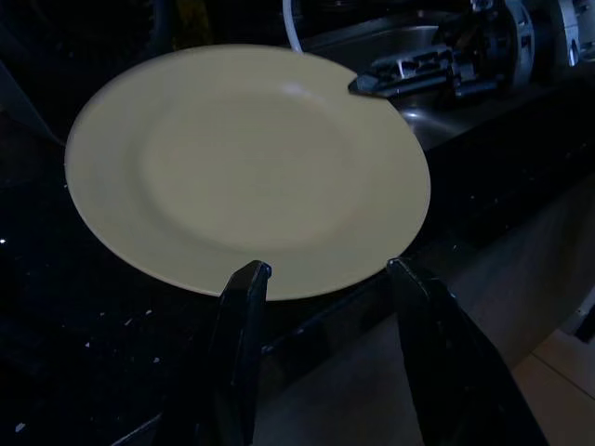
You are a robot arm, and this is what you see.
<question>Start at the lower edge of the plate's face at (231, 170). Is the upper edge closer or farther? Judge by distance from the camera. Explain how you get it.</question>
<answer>Normal (right, down, forward): [0.13, -0.60, -0.79]
Result: Farther.</answer>
